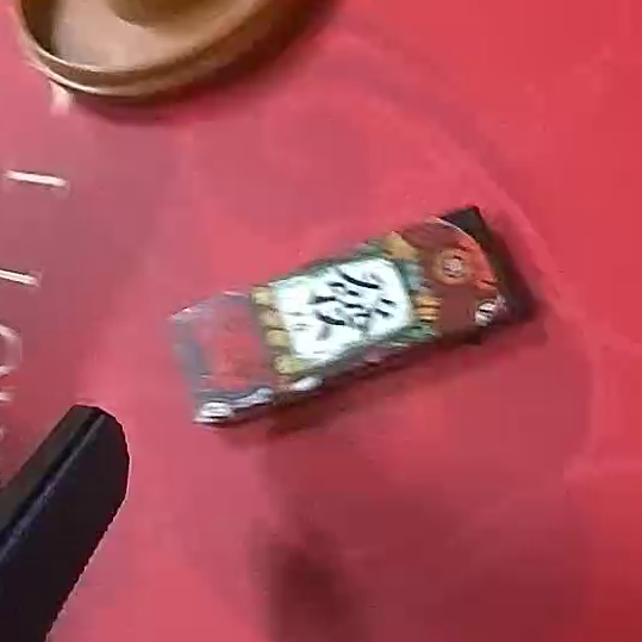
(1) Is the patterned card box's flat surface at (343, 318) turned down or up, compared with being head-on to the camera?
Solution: Up
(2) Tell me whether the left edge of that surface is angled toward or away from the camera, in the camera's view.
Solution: Away
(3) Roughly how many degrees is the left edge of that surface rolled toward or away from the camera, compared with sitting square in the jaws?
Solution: 4° away
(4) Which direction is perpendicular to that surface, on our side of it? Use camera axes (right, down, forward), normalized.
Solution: [-0.20, -0.22, -0.96]
